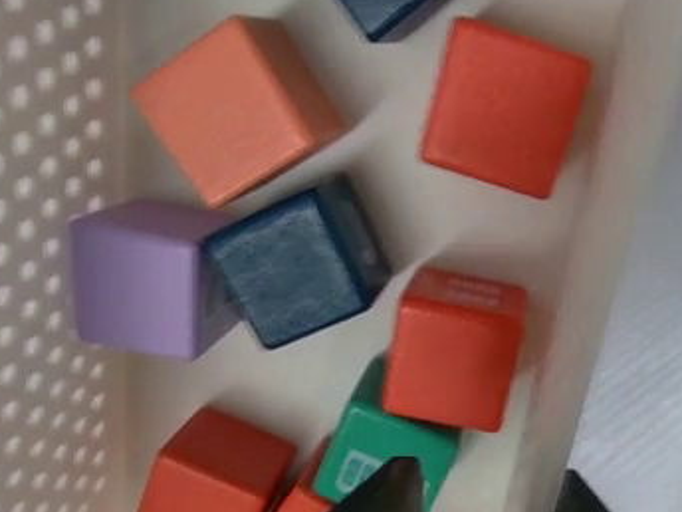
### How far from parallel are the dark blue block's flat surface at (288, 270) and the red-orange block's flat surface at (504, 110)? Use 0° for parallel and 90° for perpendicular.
7°.

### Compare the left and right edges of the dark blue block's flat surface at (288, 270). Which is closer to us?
Right.

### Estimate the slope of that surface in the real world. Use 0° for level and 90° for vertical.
2°.

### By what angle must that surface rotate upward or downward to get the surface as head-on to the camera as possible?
Turn it 15° up.

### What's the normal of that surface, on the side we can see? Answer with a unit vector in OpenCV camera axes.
[-0.22, 0.23, -0.95]

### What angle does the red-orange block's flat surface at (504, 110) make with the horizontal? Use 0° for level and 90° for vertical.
6°.

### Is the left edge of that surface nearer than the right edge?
No.

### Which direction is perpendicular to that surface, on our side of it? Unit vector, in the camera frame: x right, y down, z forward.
[-0.34, 0.21, -0.92]

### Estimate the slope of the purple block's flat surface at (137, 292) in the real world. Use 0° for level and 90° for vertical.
4°.

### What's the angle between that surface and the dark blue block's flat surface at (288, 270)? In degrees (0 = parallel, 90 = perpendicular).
6°.

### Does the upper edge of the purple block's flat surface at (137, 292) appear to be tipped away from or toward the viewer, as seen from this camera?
Toward.

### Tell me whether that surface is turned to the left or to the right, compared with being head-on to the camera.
Left.

